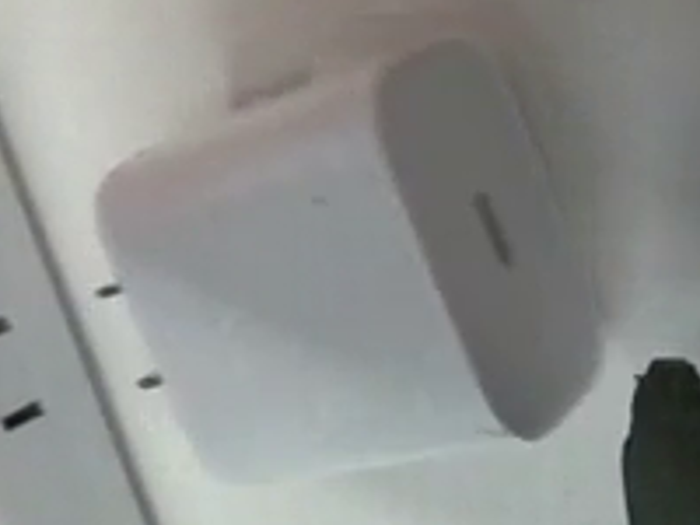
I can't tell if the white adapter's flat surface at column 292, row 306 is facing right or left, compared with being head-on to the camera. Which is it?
left

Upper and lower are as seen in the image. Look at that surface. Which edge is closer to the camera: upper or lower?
upper

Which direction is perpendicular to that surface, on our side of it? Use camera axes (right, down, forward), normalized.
x=-0.54, y=0.31, z=-0.78

